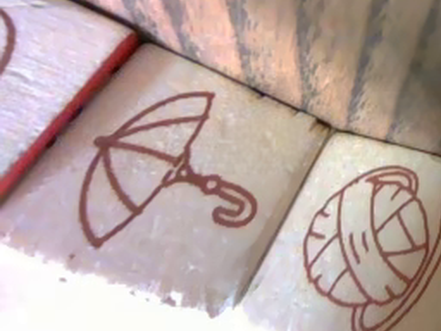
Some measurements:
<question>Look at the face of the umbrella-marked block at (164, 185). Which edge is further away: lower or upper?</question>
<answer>upper</answer>
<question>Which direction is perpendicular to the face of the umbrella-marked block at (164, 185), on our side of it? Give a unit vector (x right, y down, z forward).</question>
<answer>(-0.04, -0.17, -0.98)</answer>
